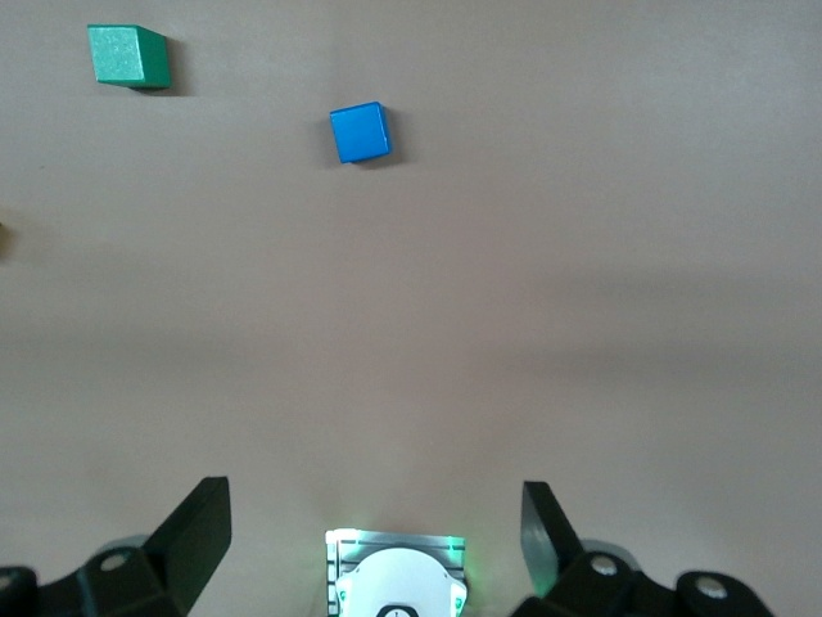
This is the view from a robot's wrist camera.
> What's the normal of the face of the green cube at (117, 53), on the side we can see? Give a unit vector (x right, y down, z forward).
[-0.03, 0.33, -0.94]
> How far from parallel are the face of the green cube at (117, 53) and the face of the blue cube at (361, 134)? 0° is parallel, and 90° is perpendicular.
2 degrees
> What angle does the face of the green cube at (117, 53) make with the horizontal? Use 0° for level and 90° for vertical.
1 degree
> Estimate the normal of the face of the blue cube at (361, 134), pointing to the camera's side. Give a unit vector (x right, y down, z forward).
[-0.06, 0.30, -0.95]
